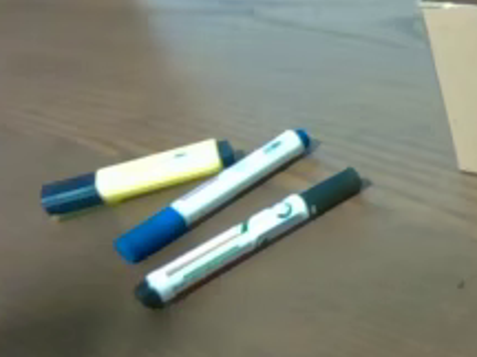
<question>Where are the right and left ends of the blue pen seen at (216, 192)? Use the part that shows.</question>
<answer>(306, 133) and (121, 255)</answer>
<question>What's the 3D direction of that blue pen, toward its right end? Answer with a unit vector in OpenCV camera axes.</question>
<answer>x=0.75, y=-0.54, z=0.37</answer>
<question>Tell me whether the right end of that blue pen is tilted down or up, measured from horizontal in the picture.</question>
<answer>up</answer>
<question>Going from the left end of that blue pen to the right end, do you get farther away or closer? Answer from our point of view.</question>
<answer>farther away</answer>
